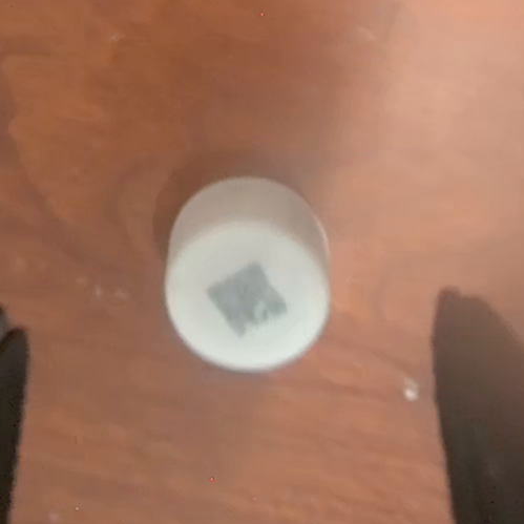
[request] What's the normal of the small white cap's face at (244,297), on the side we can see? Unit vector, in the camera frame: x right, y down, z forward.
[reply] (-0.01, 0.57, -0.82)
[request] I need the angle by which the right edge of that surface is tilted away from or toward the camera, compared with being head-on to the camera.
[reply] Toward by 2°
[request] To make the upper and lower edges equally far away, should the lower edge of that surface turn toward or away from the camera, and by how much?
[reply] Turn it toward the camera by 37°
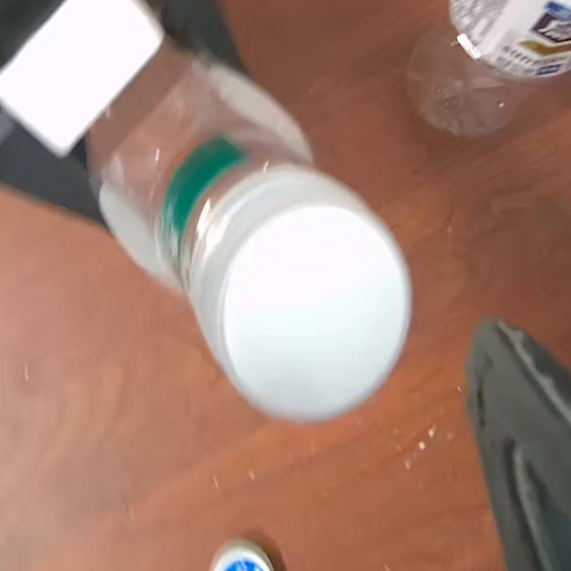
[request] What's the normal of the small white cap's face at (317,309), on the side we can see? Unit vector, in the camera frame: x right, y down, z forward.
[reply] (0.31, 0.37, -0.88)
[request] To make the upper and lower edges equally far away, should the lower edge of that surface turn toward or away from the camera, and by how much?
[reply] Turn it toward the camera by 25°
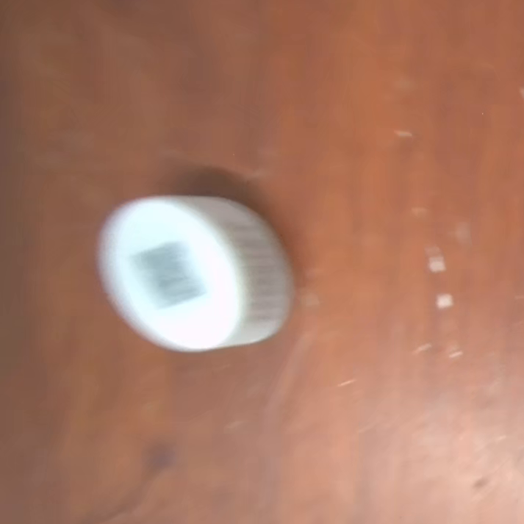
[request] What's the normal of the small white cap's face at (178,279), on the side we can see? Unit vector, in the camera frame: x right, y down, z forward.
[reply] (-0.58, 0.10, -0.81)
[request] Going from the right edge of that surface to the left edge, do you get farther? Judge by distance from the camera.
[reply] Yes
